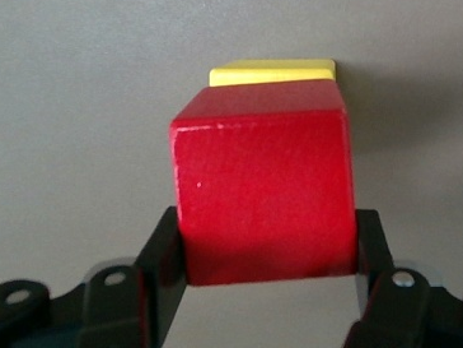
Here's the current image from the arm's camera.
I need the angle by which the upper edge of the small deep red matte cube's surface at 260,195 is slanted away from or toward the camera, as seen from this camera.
20 degrees toward

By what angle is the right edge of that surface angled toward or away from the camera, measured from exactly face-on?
6 degrees toward

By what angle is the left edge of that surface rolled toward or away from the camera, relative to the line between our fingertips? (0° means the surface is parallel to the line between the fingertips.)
1 degree away

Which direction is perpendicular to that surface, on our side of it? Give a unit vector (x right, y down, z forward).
(-0.15, 0.31, -0.94)

